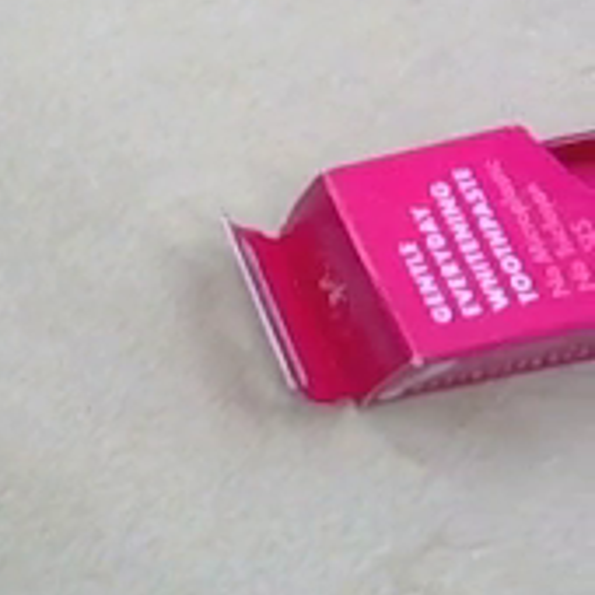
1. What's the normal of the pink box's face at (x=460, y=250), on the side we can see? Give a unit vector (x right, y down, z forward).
(0.21, -0.36, -0.91)
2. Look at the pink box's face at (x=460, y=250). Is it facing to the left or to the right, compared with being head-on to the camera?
Right.
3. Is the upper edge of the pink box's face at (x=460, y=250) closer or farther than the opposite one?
Farther.
